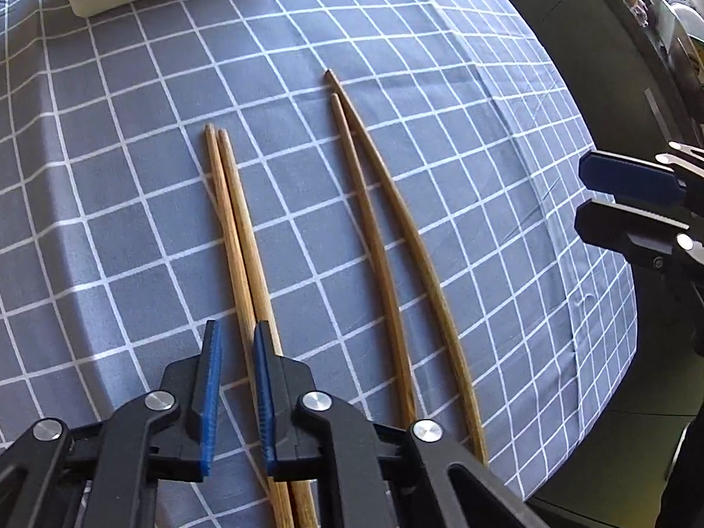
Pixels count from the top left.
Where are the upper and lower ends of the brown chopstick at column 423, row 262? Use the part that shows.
column 325, row 72 and column 481, row 465
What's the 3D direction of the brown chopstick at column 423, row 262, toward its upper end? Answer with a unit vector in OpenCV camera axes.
x=-0.40, y=-0.91, z=-0.04
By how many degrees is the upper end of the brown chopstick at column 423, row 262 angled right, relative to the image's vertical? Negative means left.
-22
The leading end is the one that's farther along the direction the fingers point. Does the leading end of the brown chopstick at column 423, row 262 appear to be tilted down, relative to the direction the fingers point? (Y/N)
N
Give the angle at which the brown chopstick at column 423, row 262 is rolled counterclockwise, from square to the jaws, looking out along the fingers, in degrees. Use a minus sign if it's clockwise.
25
